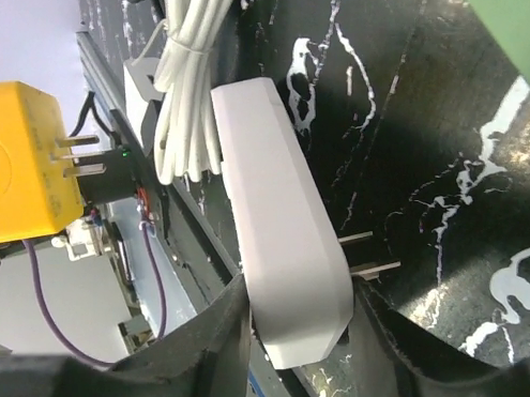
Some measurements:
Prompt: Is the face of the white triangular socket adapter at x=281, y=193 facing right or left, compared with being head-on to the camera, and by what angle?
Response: 5 deg left

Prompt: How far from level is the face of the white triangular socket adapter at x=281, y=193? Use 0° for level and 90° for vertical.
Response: 77 deg

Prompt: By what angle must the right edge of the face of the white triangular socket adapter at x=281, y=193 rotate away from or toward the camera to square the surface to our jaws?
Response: turn it 1 deg away from the camera

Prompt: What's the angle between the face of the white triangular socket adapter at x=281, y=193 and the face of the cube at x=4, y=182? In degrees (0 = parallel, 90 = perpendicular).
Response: 53 deg

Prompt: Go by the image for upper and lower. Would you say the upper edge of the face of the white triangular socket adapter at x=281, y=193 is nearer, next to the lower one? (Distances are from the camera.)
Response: no

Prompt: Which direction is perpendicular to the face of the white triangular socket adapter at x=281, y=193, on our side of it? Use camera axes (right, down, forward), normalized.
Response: (-0.09, -0.68, -0.73)

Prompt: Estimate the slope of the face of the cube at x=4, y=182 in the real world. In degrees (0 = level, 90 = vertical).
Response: 74 deg

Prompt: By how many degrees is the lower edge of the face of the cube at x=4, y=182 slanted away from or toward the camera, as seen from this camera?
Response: 6 deg away from the camera

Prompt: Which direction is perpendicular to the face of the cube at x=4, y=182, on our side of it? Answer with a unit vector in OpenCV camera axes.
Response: (0.20, 0.12, -0.97)

